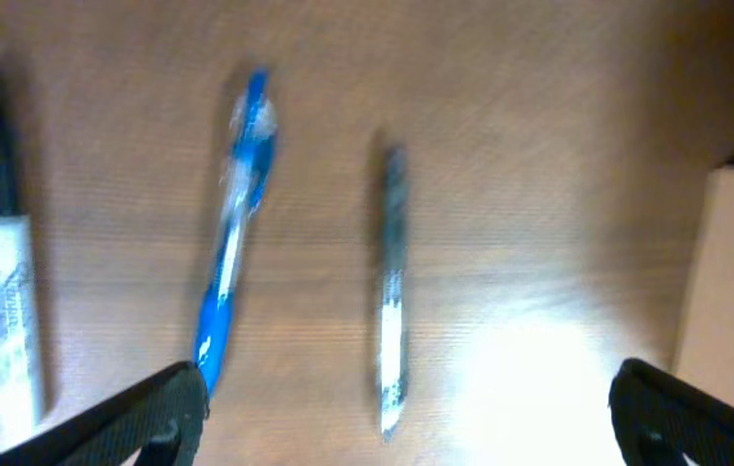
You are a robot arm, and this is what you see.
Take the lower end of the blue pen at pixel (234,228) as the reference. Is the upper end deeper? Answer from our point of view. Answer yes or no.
no

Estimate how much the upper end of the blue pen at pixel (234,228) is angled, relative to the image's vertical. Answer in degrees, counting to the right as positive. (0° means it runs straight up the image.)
12

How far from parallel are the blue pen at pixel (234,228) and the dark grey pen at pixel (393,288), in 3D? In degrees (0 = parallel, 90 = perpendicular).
15°

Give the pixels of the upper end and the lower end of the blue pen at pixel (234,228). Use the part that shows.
(267,71) and (200,393)

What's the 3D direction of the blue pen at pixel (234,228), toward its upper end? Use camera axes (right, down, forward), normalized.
[0.26, -0.94, -0.22]

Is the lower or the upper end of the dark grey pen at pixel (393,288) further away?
lower

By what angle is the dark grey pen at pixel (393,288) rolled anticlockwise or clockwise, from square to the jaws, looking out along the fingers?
1° clockwise

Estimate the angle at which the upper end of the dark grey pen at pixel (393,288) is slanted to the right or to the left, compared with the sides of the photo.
0°

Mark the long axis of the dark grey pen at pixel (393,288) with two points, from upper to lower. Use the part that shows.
(395,146) and (392,441)

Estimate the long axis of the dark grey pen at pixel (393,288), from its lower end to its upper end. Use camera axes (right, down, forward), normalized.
[-0.01, -0.97, -0.25]

